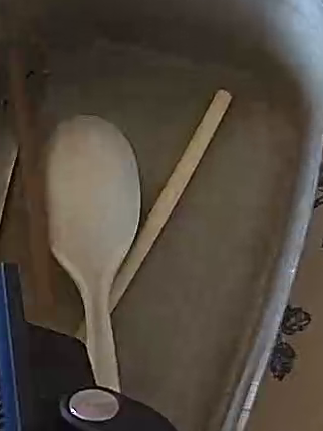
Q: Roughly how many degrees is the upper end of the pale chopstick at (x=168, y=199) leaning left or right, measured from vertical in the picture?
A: 29 deg right
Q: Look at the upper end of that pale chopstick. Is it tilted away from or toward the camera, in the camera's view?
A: away
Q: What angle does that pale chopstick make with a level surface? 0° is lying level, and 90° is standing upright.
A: 3 deg
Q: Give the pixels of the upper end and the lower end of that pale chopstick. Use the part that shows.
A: (x=225, y=91) and (x=106, y=304)
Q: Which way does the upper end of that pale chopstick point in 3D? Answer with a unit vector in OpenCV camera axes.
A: [0.46, -0.82, 0.34]
